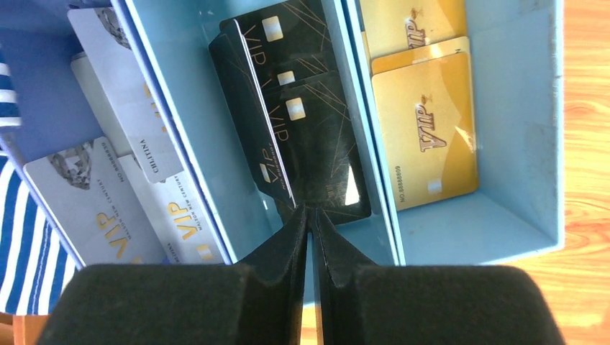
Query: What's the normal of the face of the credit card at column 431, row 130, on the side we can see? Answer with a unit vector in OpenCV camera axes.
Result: x=0.01, y=0.34, z=-0.94
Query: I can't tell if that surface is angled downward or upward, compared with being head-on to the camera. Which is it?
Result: Downward
